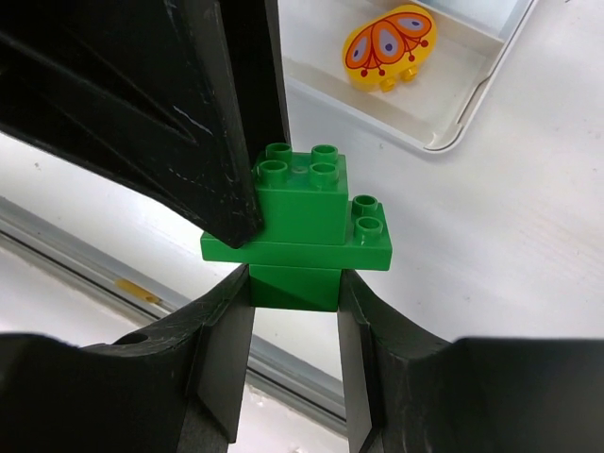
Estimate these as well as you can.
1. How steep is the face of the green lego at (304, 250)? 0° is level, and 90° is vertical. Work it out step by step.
Normal (right, down, forward): [-0.08, 0.47, -0.88]
Up: [-0.17, 0.19, -0.97]
Result: 18°
